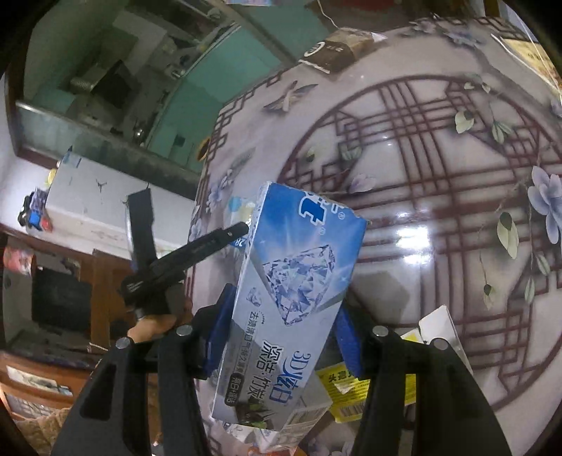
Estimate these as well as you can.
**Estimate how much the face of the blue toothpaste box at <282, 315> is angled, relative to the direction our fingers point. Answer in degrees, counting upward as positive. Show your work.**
Normal (right, down, forward): (-0.05, -0.10, -0.99)
Fingers: (0.00, -0.22, 0.98)
Result: 18

